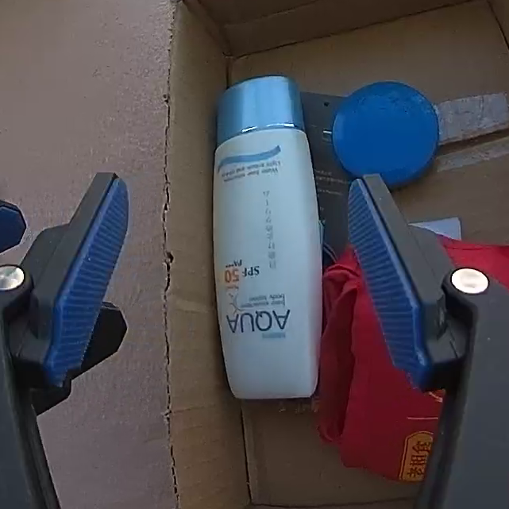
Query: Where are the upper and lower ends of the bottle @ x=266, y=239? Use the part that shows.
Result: x=258, y=77 and x=272, y=399
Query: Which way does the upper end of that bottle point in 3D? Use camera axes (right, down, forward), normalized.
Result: [-0.04, -0.98, 0.19]
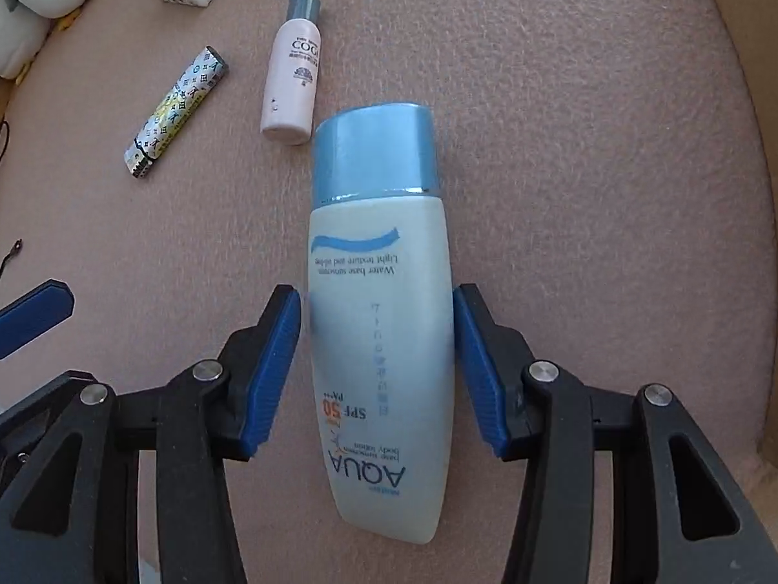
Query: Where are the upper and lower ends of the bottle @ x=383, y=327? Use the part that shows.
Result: x=370, y=104 and x=396, y=545
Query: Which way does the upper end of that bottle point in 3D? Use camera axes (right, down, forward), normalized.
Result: [-0.06, -1.00, -0.07]
